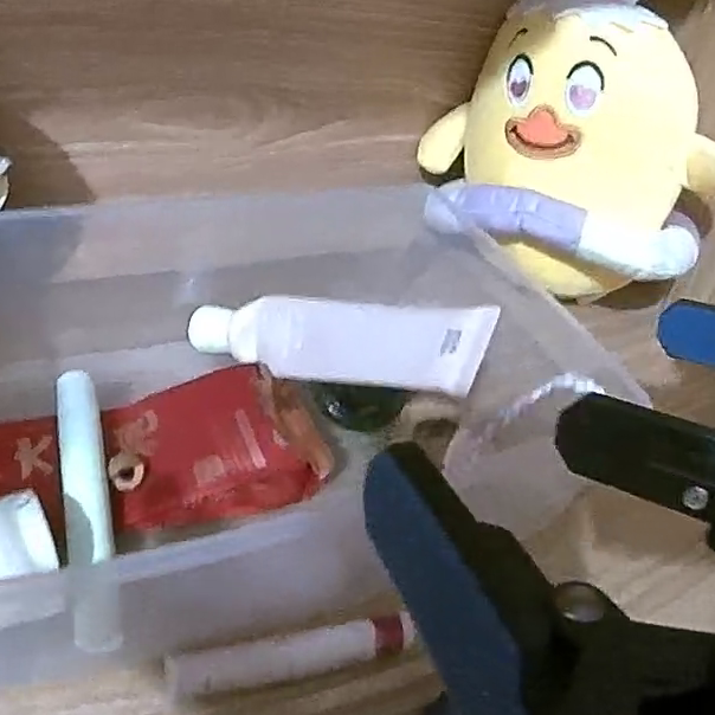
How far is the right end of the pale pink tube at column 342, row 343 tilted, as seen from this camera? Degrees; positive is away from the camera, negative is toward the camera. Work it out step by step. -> Ends: right column 496, row 360; left column 187, row 324
Axis, left to right (right, down, forward): (0.77, 0.11, -0.63)
Result: -43
